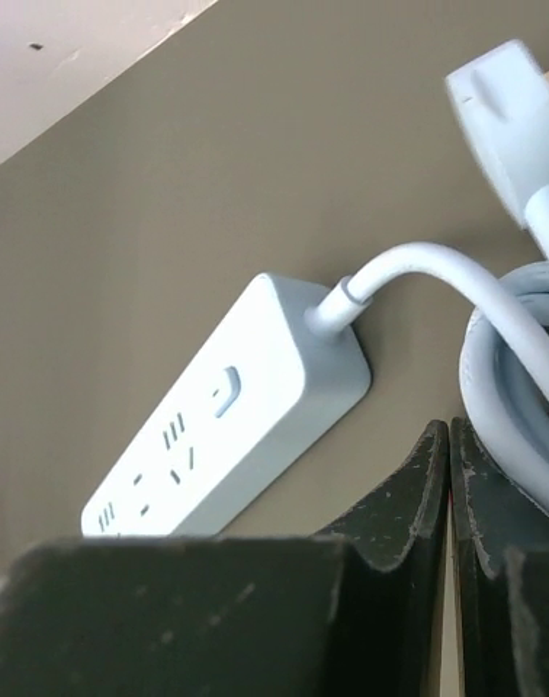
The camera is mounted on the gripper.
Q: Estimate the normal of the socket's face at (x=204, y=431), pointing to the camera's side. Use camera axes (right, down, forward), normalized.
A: x=-0.82, y=-0.02, z=-0.57
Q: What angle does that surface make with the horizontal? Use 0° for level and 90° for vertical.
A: 3°.
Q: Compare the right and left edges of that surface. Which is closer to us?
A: The right edge.
